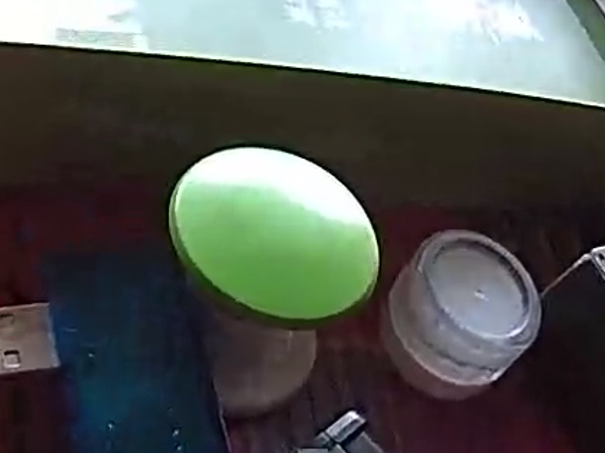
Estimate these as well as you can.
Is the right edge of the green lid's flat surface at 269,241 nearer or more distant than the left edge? more distant
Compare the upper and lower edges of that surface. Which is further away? the upper edge
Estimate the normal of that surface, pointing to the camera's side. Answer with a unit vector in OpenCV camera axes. (0.35, -0.58, -0.74)
